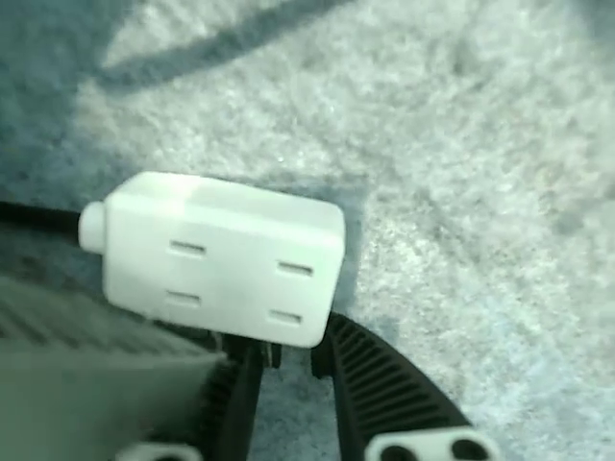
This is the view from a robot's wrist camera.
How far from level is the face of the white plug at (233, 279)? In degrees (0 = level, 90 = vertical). 12°
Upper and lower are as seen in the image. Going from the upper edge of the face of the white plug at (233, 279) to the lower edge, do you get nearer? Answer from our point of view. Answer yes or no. no
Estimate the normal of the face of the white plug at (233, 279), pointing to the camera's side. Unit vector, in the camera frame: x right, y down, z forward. x=0.14, y=0.30, z=-0.94
